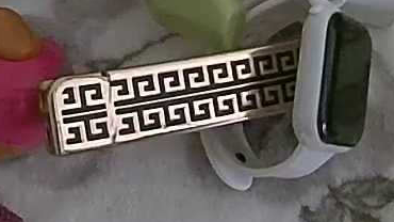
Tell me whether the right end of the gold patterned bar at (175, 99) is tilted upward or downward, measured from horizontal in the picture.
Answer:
upward
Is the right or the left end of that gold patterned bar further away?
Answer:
the right end
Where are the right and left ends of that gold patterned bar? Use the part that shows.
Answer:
(306, 72) and (44, 122)
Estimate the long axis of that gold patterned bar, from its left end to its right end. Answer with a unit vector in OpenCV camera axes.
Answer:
[0.91, -0.18, 0.37]
